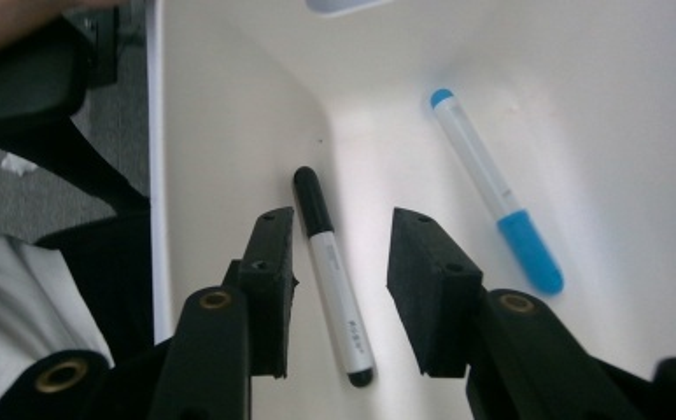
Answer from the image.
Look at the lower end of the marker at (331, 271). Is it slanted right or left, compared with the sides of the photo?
Right.
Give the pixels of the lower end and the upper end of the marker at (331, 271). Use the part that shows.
(363, 386) and (301, 167)
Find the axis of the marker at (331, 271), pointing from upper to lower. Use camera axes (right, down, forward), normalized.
(0.28, 0.94, -0.21)
